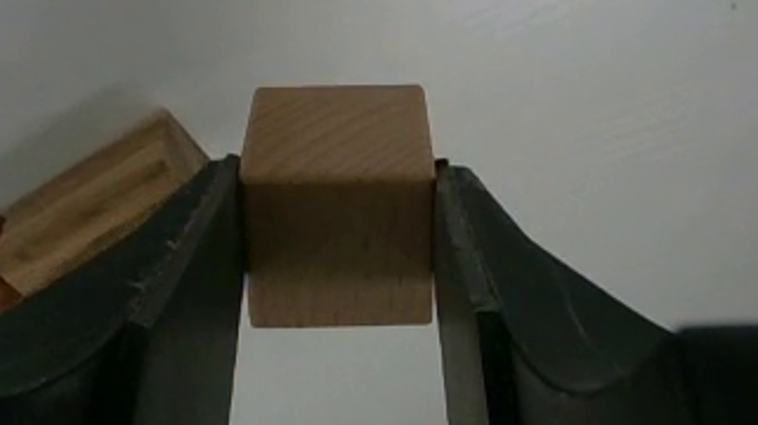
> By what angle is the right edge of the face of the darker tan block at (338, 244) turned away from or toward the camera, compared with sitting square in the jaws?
1 deg away
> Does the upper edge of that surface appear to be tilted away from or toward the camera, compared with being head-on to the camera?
toward
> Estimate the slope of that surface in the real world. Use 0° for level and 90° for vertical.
8 deg
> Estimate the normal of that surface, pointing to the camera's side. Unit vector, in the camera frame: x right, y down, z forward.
(0.02, 0.59, -0.81)
